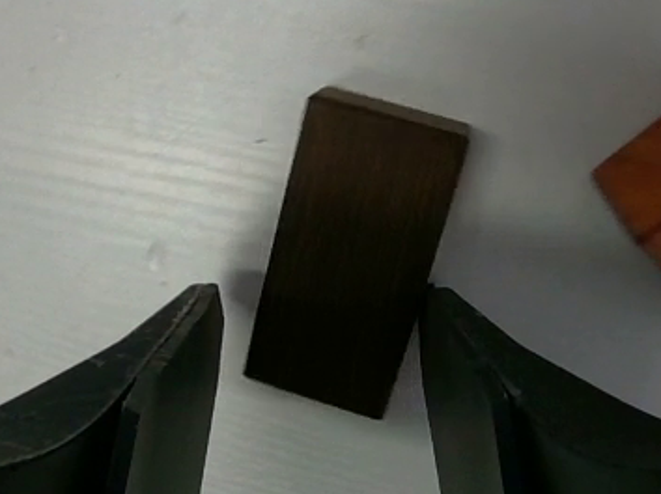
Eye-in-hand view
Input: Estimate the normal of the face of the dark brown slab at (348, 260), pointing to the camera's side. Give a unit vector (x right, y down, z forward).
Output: (-0.18, 0.31, -0.93)
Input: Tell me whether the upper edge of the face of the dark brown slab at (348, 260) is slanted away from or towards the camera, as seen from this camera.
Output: towards
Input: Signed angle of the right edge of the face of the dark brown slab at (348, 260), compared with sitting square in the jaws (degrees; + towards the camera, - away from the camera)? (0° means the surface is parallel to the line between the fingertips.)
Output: 11
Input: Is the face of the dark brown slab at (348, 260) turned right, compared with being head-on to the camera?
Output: no
